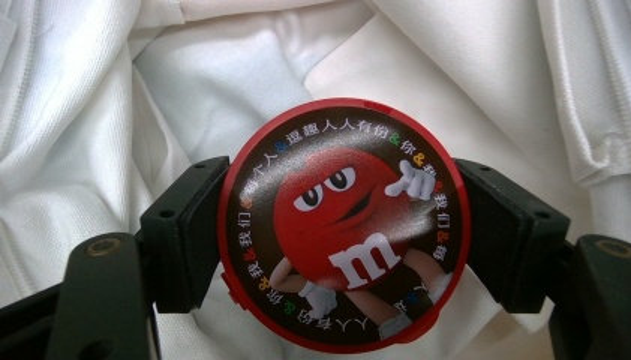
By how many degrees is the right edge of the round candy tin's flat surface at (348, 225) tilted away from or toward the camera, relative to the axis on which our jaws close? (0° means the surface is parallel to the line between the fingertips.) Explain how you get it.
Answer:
Normal (right, down, forward): x=0.00, y=-0.07, z=-1.00
Line between the fingertips: x=1.00, y=0.00, z=-0.01
Result: 0°.
